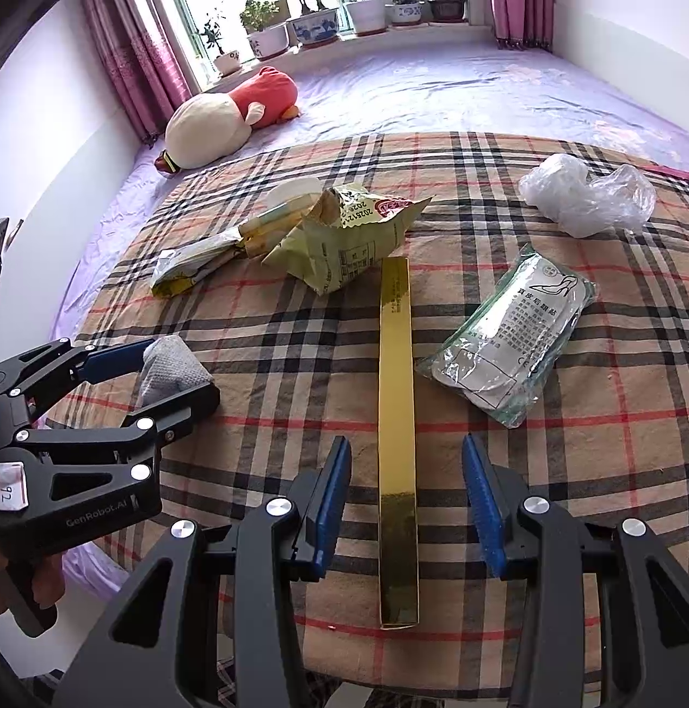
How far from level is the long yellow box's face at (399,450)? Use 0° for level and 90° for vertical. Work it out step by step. Normal (right, down, forward): x=-0.24, y=-0.48, z=-0.84
Up: x=-0.28, y=-0.48, z=-0.83
Result: 2°
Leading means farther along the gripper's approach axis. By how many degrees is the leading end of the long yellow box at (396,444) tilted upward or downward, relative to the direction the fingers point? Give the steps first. Ends: upper (395,256); lower (401,629)
Axis, lower to upper (right, down, forward): x=0.07, y=-0.87, z=0.48
Fingers: x=0.18, y=-0.24, z=0.95
Result: 47° up
